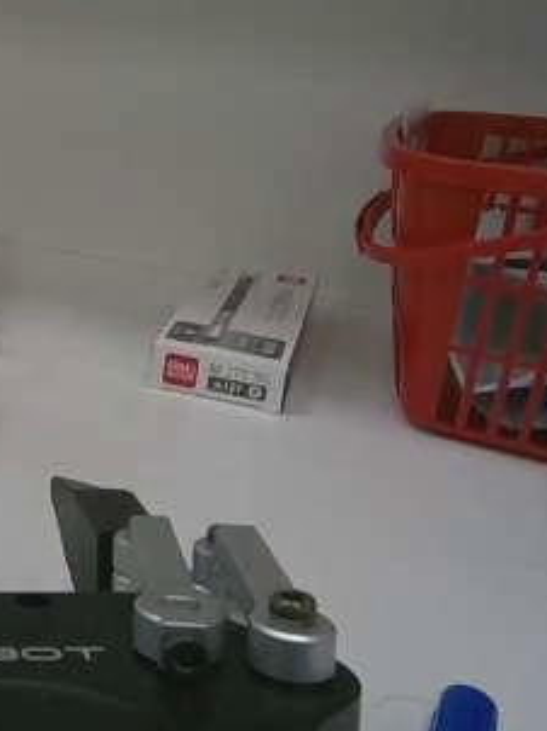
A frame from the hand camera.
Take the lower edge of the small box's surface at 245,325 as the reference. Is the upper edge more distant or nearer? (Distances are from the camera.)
More distant
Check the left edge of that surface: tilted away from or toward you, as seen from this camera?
Toward
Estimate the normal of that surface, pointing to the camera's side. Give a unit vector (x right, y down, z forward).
(0.16, -0.92, -0.36)
